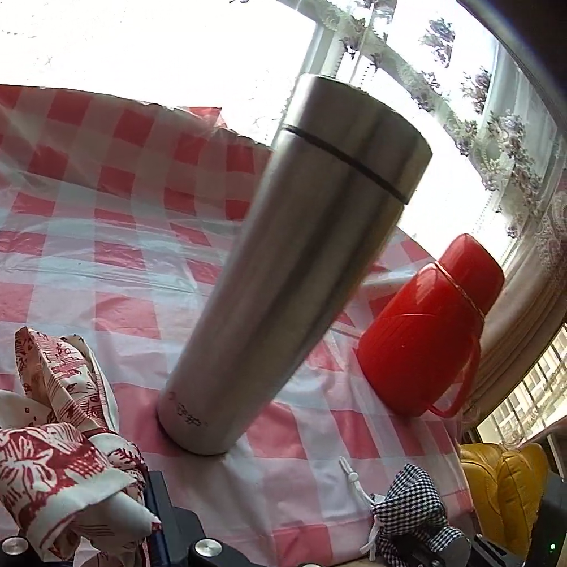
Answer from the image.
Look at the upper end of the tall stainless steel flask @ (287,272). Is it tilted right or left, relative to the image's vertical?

Right.

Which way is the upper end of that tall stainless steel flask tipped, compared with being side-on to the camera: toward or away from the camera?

Toward.

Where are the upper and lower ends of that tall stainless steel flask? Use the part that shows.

(361,91) and (185,448)

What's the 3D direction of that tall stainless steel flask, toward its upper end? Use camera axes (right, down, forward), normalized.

x=0.45, y=-0.82, z=-0.35

